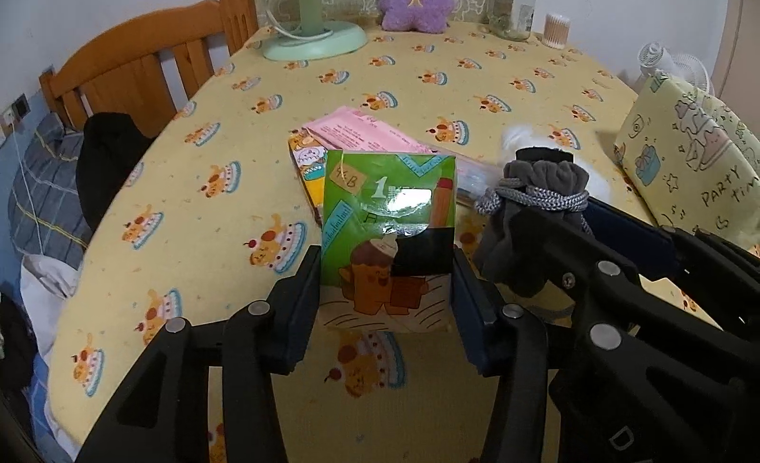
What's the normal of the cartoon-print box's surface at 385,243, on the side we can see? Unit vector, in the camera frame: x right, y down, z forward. (-0.03, -0.02, -1.00)
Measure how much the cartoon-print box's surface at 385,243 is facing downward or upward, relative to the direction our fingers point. 27 degrees upward
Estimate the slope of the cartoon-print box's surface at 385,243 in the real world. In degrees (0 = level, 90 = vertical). 36 degrees
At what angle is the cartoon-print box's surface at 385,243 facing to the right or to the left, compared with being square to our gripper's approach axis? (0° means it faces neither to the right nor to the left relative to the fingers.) 2 degrees to the left
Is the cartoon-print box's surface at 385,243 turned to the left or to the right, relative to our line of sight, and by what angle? 1 degree to the left
